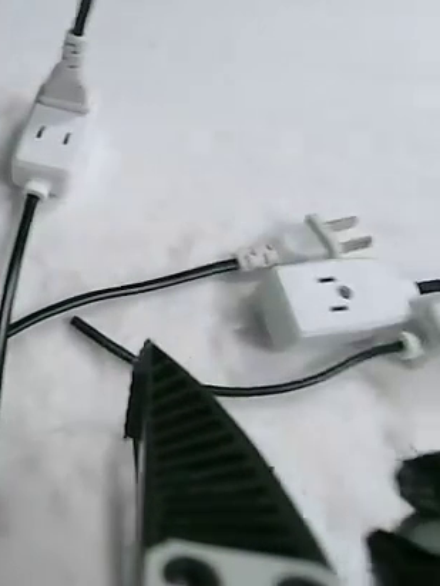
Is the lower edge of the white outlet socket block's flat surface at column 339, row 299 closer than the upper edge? Yes.
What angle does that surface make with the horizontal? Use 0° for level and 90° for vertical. 3 deg.
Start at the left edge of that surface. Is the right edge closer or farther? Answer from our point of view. Farther.
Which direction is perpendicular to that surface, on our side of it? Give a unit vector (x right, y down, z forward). x=0.33, y=-0.39, z=-0.86
